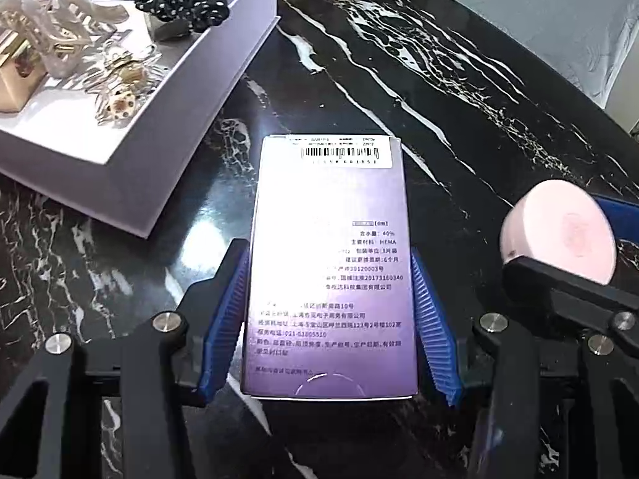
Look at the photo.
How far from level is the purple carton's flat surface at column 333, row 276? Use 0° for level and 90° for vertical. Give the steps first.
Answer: Normal (right, down, forward): x=0.01, y=-0.34, z=-0.94
Up: x=0.07, y=-0.44, z=-0.89
Result: 7 degrees.
